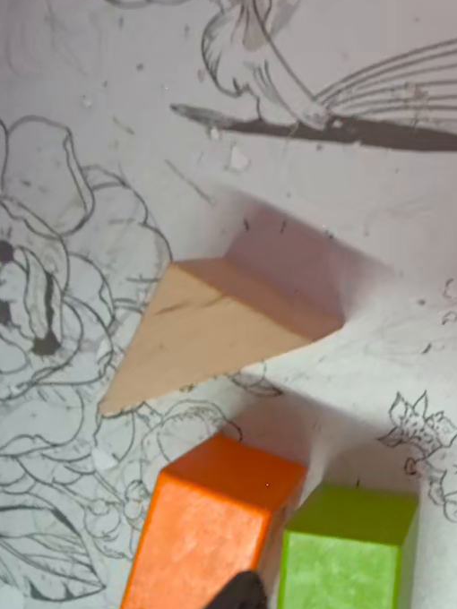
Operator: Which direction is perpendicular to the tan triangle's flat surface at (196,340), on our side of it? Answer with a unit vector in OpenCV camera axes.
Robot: [-0.42, 0.09, -0.90]
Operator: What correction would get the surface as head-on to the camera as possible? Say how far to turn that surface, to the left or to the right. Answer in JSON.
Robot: {"turn": "right", "degrees": 28}
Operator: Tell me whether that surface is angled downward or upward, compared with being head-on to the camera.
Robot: Down
